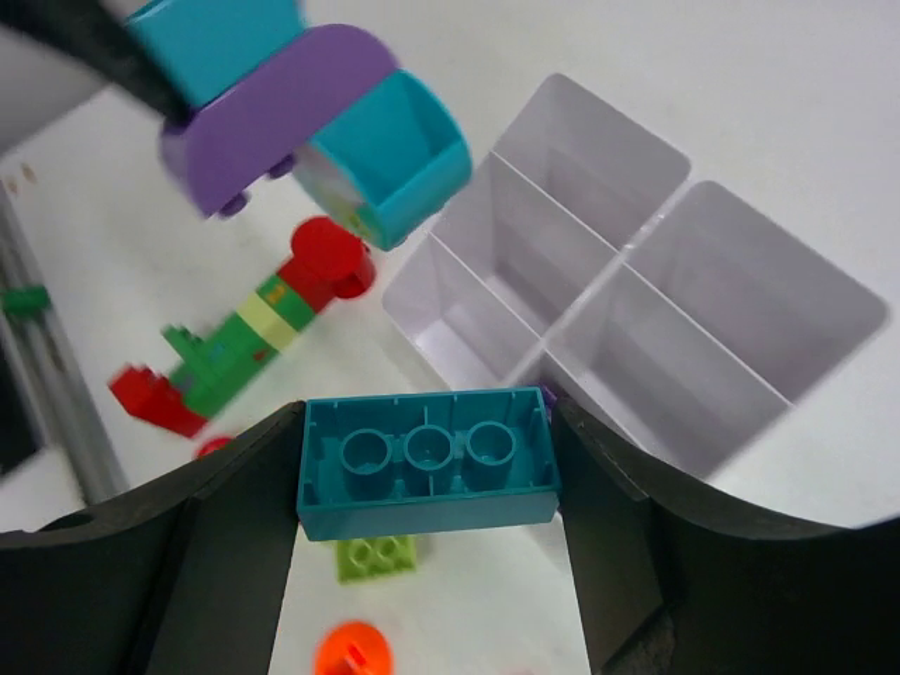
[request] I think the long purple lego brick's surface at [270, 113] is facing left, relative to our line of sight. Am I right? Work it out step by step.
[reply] Normal (right, down, forward): x=0.56, y=0.42, z=-0.71
Result: nope
